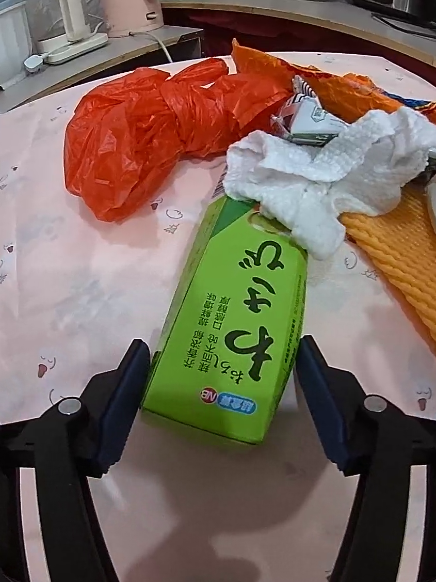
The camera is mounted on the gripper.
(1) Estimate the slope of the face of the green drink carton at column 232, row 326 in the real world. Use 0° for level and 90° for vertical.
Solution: 7°
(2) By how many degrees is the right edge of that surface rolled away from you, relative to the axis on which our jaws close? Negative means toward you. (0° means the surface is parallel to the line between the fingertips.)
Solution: 3
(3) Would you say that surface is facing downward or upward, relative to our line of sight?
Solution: up
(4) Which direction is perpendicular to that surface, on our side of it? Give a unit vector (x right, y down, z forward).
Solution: x=0.06, y=-0.51, z=-0.86
